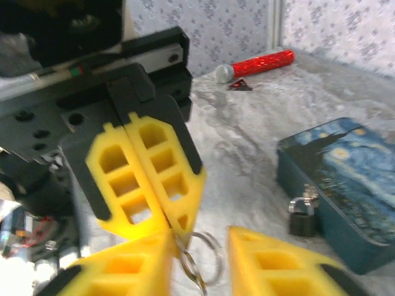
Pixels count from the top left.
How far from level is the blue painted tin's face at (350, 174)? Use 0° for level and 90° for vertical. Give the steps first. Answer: Normal (right, down, forward): [-0.17, -0.74, -0.65]
Up: [-0.16, -0.74, -0.65]
Result: 1°
